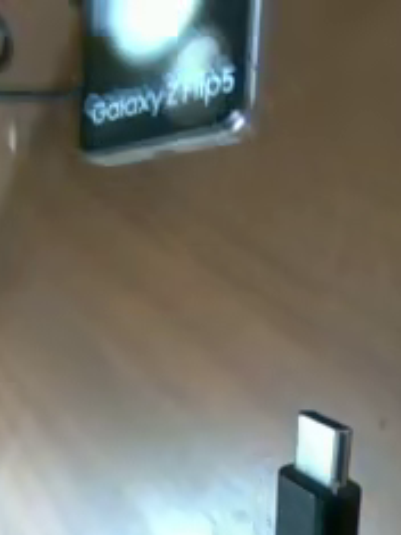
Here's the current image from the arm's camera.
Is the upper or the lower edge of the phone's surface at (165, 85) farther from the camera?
the upper edge

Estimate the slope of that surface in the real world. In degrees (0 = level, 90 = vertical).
15 deg

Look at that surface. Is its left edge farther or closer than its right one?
farther

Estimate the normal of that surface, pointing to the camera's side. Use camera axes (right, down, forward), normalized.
[-0.65, -0.17, -0.74]

